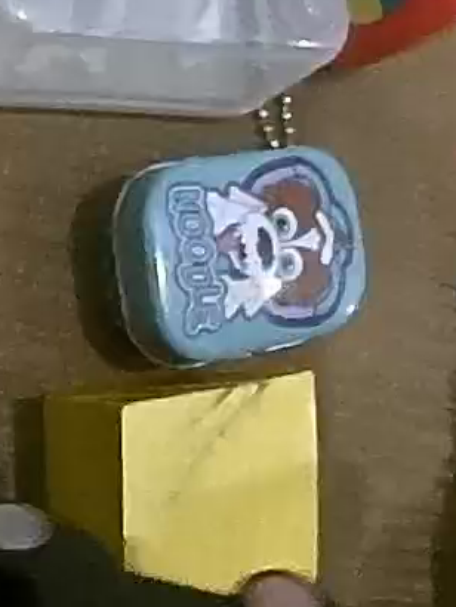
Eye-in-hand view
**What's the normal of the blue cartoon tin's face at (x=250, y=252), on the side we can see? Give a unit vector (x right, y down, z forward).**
x=0.50, y=-0.09, z=-0.86

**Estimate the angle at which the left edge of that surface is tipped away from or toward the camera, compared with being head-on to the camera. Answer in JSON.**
{"direction": "toward", "degrees": 31}

